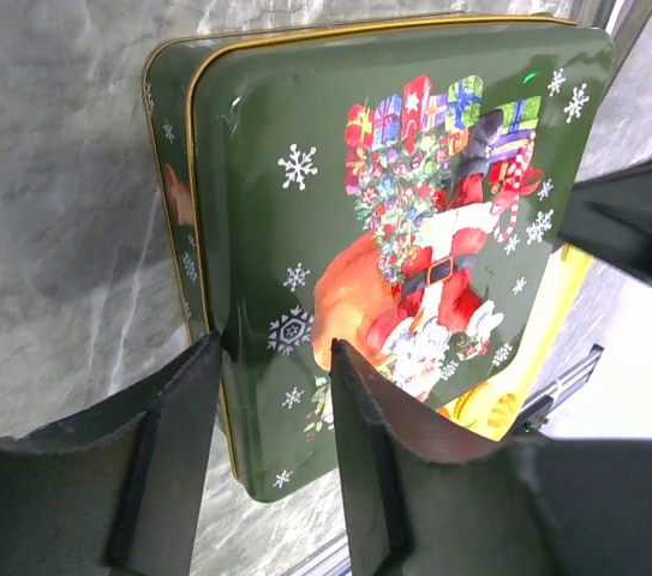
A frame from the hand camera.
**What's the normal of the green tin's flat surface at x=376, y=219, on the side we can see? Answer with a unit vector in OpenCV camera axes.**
[0.60, 0.42, -0.68]

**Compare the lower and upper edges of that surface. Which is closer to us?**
upper

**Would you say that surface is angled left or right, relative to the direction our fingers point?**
right

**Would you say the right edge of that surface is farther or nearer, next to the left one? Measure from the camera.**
farther

